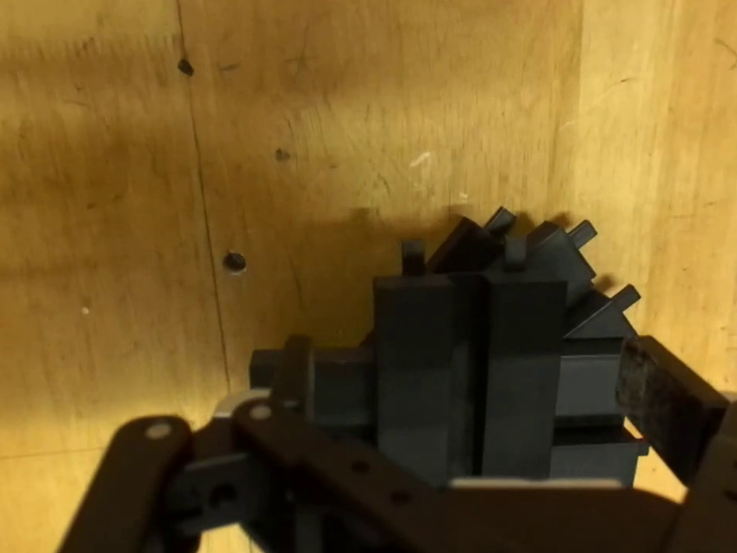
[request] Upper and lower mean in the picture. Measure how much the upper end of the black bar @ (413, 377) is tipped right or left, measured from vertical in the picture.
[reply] 1 deg left.
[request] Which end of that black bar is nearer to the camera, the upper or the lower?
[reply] The upper end.
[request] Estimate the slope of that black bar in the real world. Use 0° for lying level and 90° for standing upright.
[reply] 1 deg.
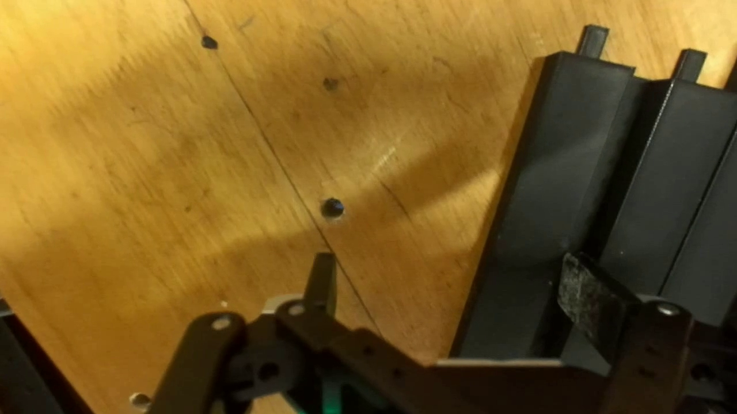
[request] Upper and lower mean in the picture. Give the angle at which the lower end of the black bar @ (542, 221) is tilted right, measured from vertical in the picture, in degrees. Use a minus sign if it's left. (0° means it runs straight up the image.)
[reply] -21
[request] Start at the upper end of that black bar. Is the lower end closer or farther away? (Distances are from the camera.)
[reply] Farther away.
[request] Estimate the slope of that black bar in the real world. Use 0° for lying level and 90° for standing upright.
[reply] 1 deg.
